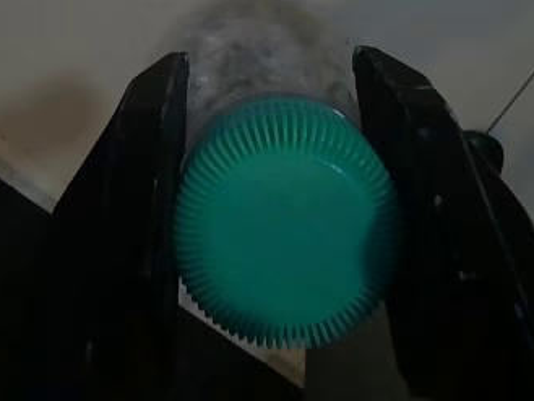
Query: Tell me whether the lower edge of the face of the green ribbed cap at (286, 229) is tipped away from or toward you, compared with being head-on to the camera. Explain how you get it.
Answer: Normal (right, down, forward): x=0.04, y=0.22, z=-0.97
Result: Away from me
